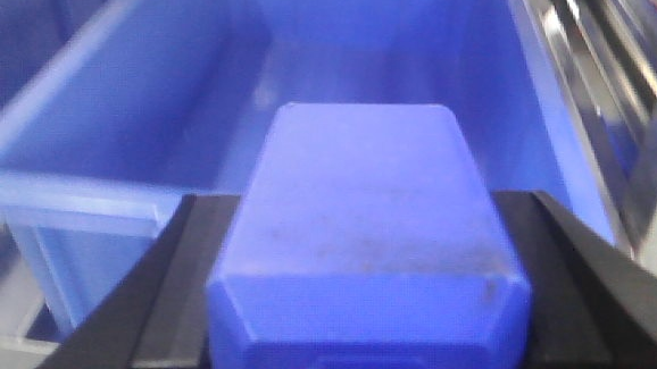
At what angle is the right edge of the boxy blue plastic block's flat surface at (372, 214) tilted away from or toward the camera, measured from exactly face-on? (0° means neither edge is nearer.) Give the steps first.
Normal (right, down, forward): x=0.00, y=-0.86, z=-0.51
Result: away by 3°
